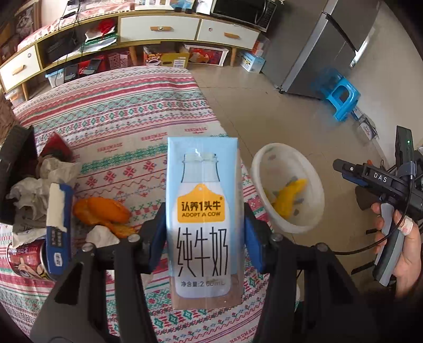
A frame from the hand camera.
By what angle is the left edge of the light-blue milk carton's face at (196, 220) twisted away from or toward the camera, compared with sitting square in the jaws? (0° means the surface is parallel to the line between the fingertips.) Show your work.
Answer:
Normal (right, down, forward): (0.15, -0.25, -0.96)
Line between the fingertips: (1.00, 0.01, 0.06)
Result: 5° toward the camera.
